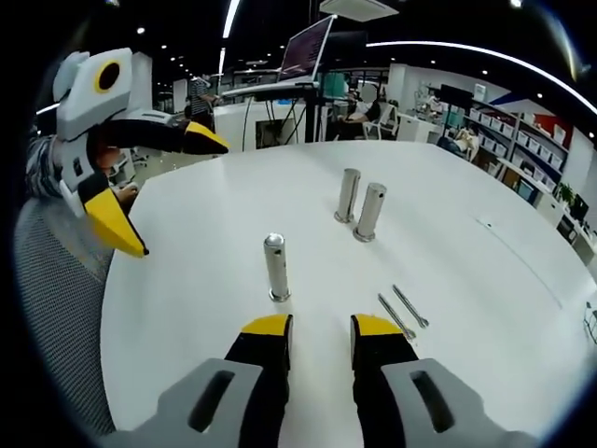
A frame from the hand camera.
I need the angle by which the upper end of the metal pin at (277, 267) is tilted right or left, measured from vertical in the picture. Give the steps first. Ends: upper (273, 233); lower (281, 302)
Result: left by 7°
